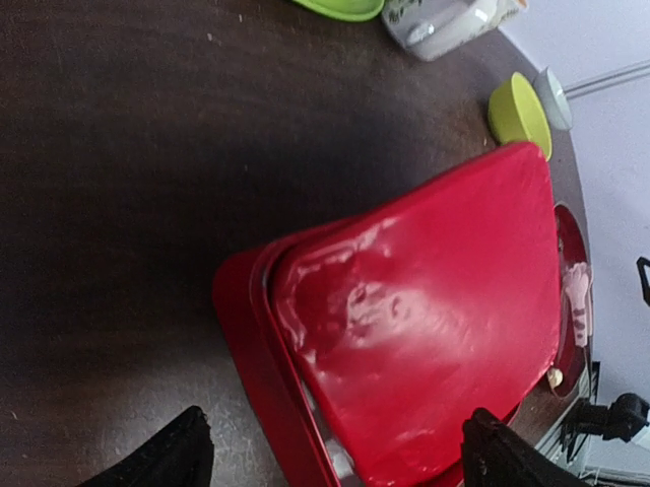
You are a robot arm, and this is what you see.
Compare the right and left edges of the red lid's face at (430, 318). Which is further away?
the right edge
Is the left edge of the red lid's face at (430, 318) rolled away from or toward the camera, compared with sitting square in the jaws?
toward the camera
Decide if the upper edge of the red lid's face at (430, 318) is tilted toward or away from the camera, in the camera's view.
toward the camera
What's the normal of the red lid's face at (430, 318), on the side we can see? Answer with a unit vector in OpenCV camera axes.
[0.42, 0.14, -0.90]
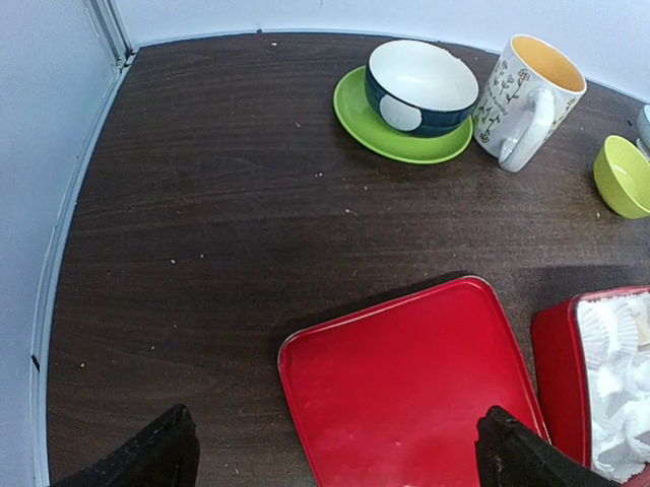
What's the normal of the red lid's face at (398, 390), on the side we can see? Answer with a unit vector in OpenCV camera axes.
[0.05, -0.40, -0.91]
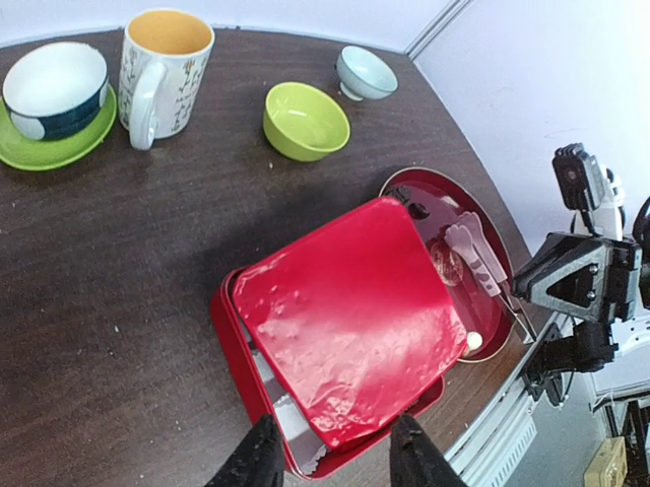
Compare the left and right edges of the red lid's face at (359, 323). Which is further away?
the right edge
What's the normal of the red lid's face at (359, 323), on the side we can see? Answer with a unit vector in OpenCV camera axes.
[0.36, -0.19, -0.91]
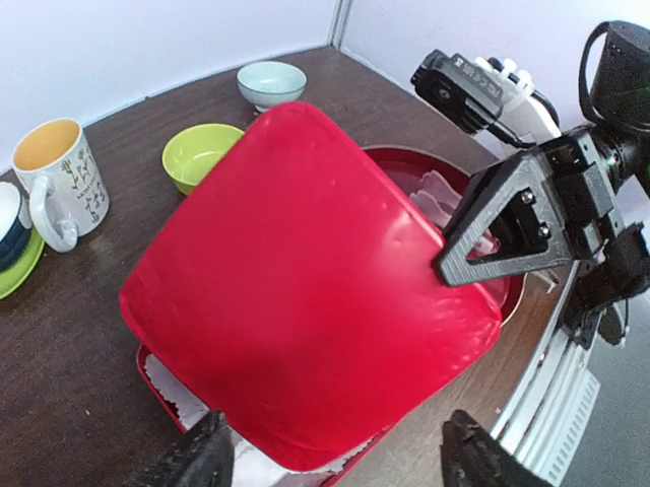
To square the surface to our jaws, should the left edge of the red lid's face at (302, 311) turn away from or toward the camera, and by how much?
turn it toward the camera by 6 deg
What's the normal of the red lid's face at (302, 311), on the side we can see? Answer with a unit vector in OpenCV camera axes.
[-0.14, 0.19, -0.97]
